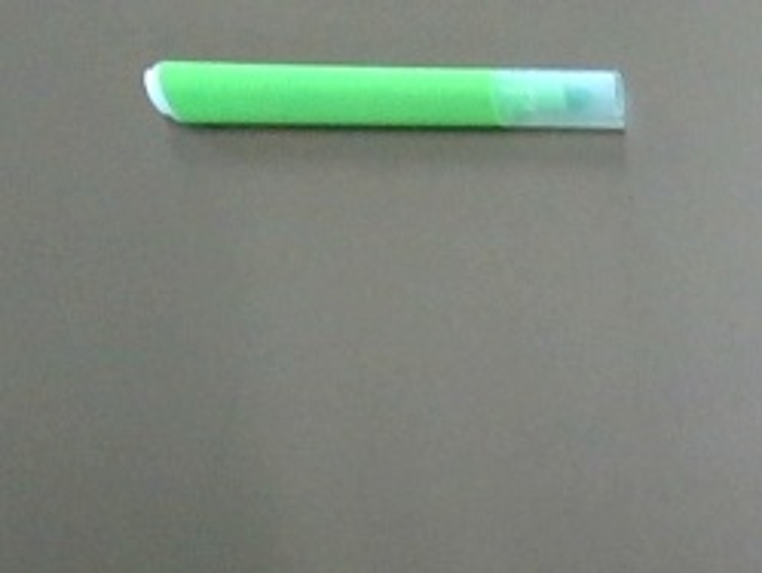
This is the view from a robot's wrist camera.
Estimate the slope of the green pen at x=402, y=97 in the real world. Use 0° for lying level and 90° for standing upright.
2 deg
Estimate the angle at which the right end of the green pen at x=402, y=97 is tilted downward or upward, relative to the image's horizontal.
1 deg downward
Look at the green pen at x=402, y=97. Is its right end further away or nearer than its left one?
nearer
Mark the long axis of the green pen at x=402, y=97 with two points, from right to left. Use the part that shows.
x=624, y=101 and x=146, y=89
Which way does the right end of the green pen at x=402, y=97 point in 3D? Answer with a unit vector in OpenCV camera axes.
[0.93, -0.07, -0.35]
